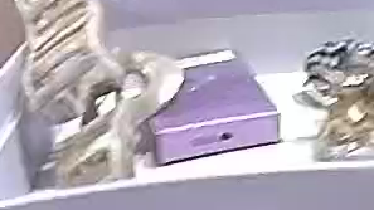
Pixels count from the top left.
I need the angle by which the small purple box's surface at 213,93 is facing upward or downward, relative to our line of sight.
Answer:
68° upward
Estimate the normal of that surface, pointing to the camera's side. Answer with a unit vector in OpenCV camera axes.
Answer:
[-0.06, -0.92, -0.38]
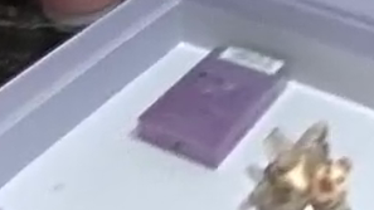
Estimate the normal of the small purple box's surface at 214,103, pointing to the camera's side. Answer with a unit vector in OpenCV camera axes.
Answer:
[-0.02, -0.78, -0.62]
